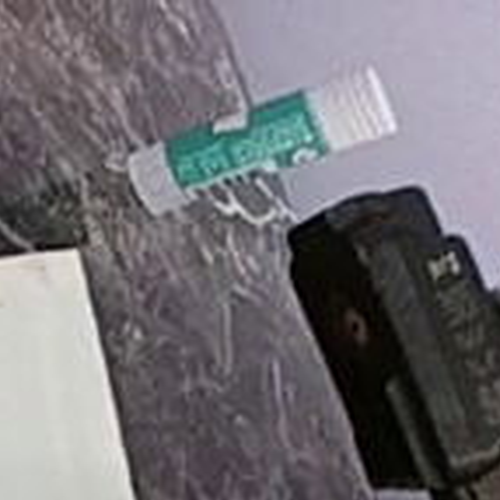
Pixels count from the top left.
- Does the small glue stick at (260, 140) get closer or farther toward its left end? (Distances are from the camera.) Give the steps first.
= Ends: left (133, 182); right (389, 102)
Axis, right to left (right, down, forward): (-0.93, 0.30, 0.23)
Result: Farther
